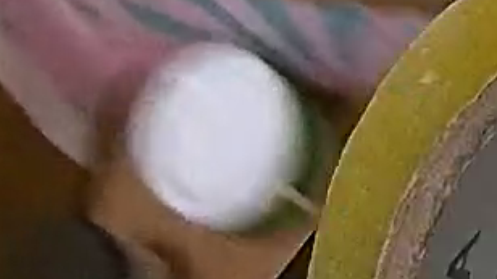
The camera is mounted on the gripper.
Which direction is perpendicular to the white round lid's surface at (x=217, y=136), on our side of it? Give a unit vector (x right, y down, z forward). (-0.45, -0.25, -0.86)
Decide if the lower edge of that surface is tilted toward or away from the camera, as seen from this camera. Toward the camera.
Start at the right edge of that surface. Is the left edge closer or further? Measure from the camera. Further.
